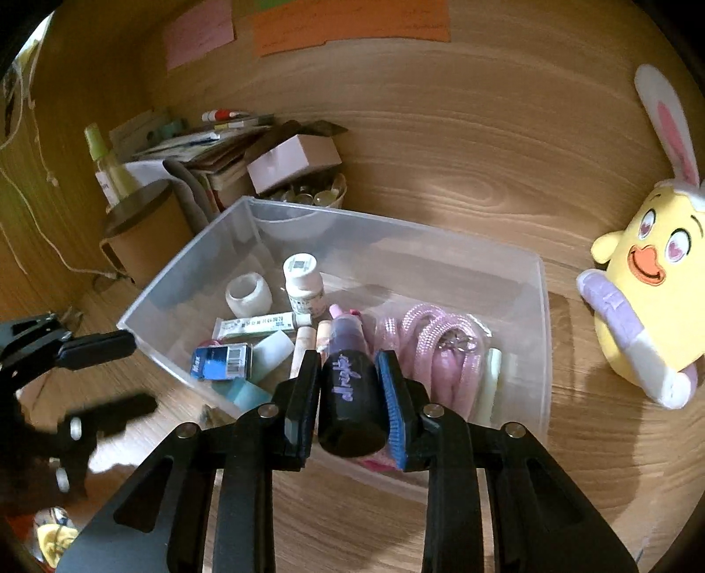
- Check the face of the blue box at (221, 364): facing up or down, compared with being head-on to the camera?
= Up.
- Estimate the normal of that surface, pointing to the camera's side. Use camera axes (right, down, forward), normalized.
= (-0.06, -0.60, -0.80)
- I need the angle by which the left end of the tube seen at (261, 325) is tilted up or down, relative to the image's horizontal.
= Down by 8°.
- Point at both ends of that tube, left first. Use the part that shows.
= (211, 332) and (311, 318)
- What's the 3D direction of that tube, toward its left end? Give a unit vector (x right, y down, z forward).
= (-0.99, 0.16, -0.01)
